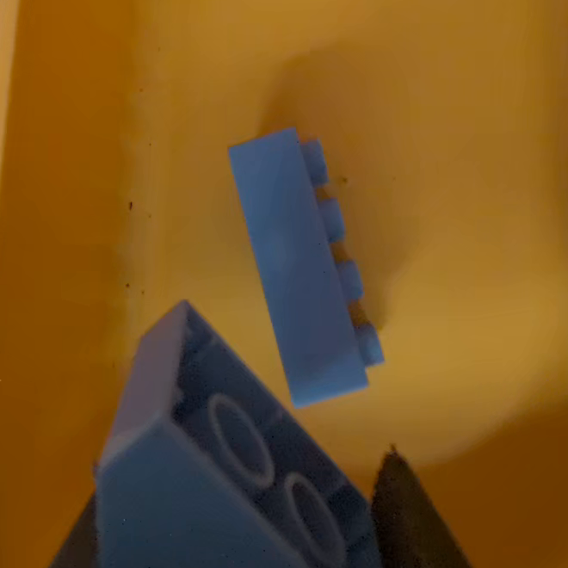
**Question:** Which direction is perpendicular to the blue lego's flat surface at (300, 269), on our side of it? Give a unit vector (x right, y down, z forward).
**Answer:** [-0.09, -0.02, -1.00]

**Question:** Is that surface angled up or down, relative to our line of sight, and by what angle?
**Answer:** Up by 3°.

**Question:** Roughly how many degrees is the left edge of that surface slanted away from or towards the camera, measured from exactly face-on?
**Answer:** Away by 4°.

